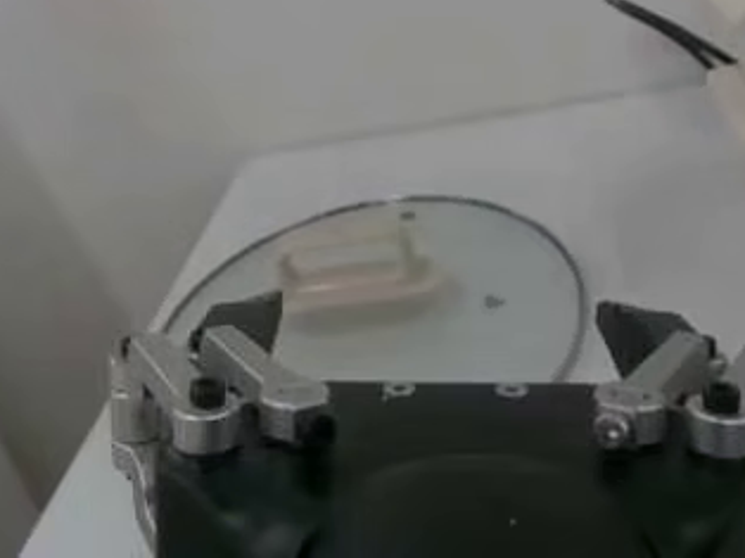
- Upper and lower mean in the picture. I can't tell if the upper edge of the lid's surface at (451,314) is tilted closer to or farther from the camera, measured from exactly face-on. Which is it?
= Farther
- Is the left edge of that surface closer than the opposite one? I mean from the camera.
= No
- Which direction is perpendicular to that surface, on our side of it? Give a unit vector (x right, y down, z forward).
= [-0.22, -0.79, -0.57]
